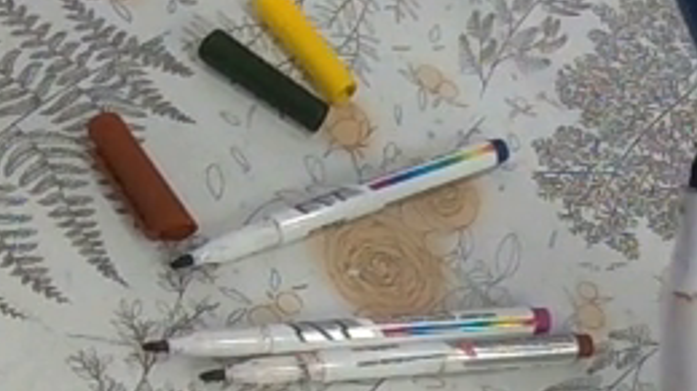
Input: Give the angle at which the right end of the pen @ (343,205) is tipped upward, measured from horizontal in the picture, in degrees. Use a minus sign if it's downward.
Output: 20
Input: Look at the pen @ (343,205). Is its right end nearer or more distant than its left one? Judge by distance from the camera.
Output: more distant
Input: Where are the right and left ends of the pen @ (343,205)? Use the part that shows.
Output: (508,146) and (171,268)
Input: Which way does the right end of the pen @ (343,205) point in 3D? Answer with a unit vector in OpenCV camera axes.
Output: [0.81, -0.32, 0.49]
